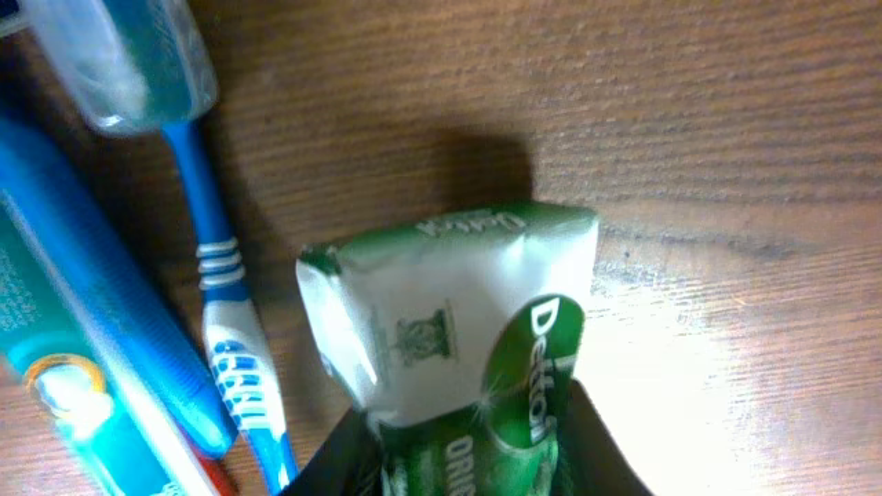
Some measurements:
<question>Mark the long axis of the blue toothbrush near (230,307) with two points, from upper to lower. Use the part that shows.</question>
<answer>(185,122) and (277,493)</answer>
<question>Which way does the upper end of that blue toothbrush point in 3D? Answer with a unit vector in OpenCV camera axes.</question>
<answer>x=-0.14, y=-0.97, z=-0.21</answer>
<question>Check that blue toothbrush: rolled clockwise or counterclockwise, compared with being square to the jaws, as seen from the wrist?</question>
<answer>Counterclockwise</answer>
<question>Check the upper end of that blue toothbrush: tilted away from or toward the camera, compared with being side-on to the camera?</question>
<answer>Toward the camera</answer>
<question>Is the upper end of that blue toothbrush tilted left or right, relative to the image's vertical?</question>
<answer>Left</answer>
